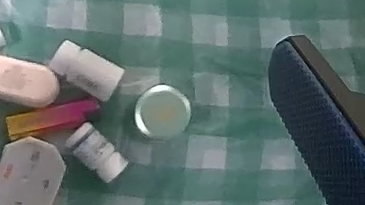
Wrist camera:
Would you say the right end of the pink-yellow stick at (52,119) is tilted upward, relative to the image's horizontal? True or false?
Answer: True.
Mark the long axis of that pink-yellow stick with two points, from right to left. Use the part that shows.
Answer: (100,106) and (3,130)
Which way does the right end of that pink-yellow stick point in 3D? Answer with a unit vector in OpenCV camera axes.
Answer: [0.91, -0.30, 0.27]
